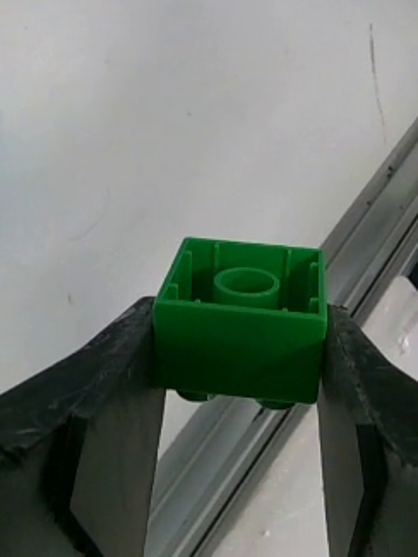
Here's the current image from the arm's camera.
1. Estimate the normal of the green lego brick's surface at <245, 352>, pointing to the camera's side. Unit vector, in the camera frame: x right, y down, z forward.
(-0.11, 0.47, -0.88)
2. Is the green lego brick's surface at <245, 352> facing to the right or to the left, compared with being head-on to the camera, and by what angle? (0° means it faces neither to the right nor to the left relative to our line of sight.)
4° to the left.
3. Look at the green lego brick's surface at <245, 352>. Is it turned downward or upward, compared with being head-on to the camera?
Downward.
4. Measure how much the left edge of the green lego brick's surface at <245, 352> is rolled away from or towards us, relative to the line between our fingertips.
1° away from us.
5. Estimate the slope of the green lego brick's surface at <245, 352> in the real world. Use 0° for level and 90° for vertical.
46°.
